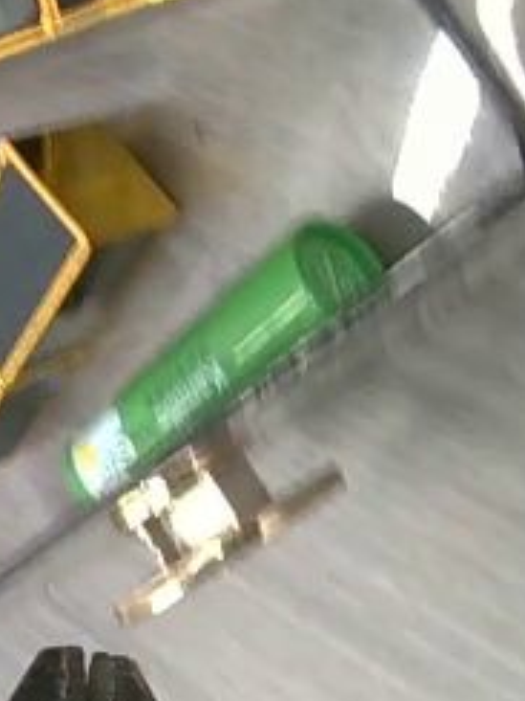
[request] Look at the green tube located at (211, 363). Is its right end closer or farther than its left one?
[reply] Closer
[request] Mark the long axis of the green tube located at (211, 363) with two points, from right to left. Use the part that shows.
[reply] (361, 236) and (67, 485)
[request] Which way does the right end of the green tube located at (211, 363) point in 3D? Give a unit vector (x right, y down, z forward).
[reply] (0.65, -0.52, -0.56)
